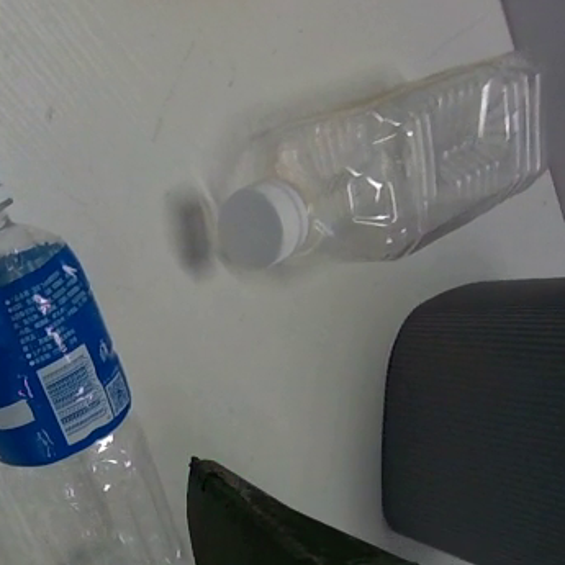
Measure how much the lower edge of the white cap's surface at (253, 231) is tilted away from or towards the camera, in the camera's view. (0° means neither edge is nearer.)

Away from the camera by 19°

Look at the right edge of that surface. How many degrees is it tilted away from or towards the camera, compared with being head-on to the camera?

Towards the camera by 38°

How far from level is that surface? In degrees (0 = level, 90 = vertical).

89°

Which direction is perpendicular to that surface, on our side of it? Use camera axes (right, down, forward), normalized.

(-0.57, 0.31, -0.76)

